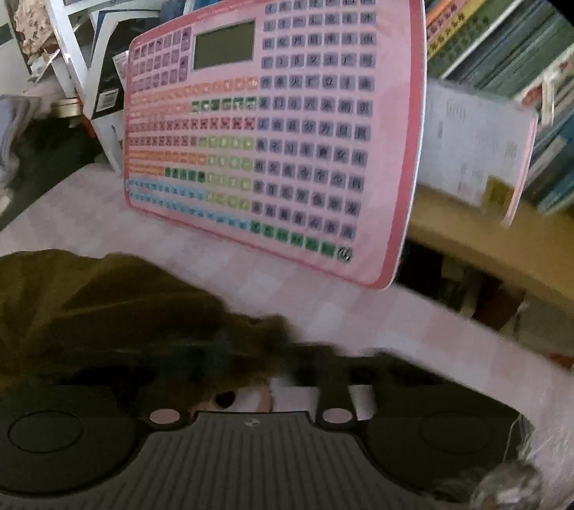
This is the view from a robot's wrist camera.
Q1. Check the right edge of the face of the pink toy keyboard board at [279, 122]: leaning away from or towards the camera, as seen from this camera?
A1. towards the camera

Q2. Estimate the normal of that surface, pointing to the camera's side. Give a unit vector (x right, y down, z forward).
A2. x=-0.52, y=0.27, z=-0.81

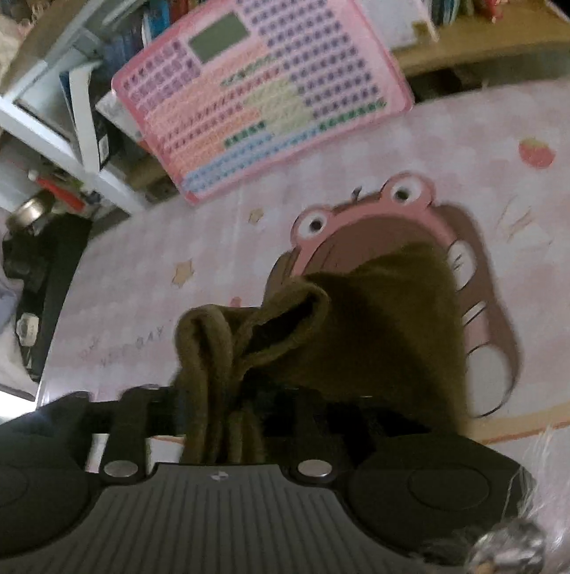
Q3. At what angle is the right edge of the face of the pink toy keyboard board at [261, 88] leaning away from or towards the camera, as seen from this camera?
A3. towards the camera by 14°

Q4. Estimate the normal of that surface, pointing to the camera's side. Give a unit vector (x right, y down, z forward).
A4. x=-0.20, y=0.58, z=-0.79

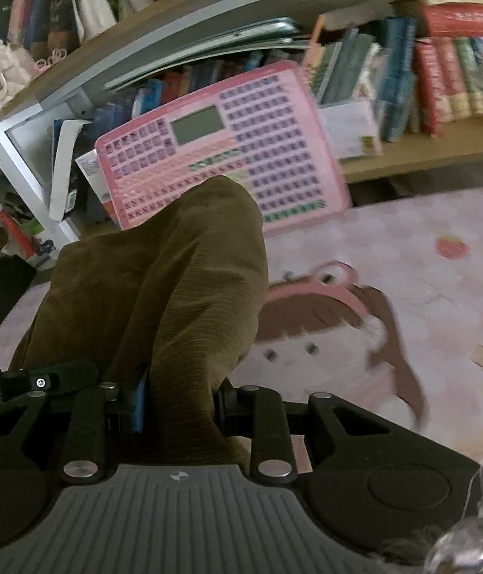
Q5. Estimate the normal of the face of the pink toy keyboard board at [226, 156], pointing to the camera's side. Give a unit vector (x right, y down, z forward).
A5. x=-0.17, y=0.26, z=-0.95

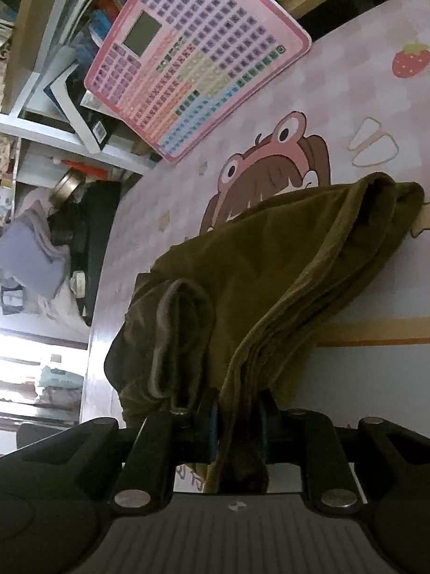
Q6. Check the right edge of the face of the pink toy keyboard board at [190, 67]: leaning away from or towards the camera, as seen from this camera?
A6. towards the camera

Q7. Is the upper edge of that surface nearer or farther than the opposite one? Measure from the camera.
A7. nearer

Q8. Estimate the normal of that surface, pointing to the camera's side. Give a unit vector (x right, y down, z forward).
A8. x=-0.45, y=0.75, z=-0.49

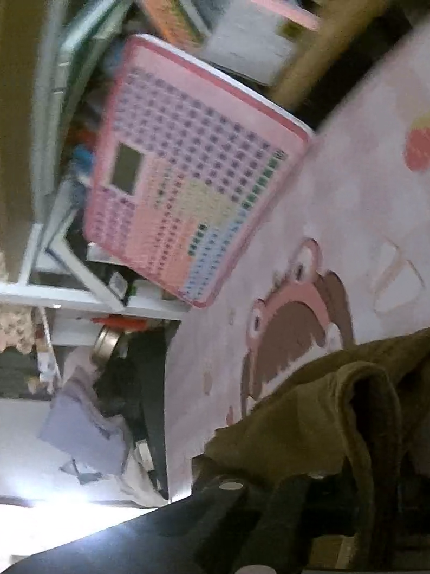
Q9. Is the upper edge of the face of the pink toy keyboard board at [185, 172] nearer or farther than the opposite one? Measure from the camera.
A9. nearer

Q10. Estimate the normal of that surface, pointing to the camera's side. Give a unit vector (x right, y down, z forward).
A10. x=-0.42, y=0.68, z=-0.60

